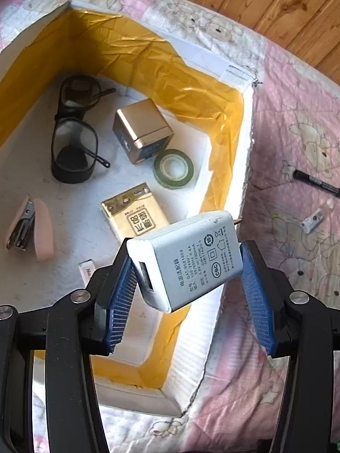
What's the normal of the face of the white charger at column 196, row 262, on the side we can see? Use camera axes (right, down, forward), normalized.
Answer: (0.52, -0.06, -0.85)
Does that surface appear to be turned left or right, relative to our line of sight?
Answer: right
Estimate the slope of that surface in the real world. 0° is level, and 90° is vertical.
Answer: 17°
